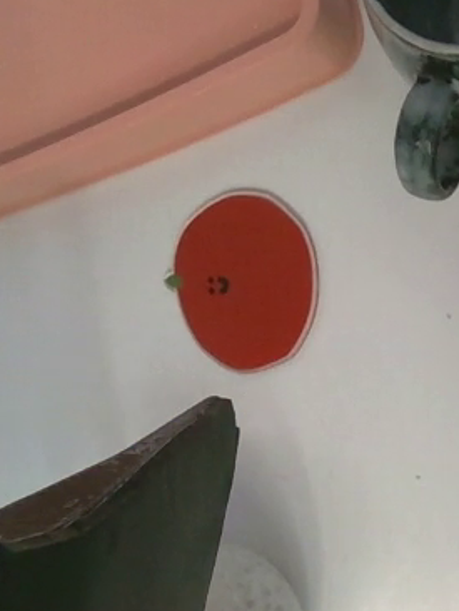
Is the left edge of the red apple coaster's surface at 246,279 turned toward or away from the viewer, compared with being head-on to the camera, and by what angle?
31 deg away from the viewer.
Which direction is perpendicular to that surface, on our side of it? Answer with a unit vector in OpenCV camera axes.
[-0.54, 0.02, -0.84]
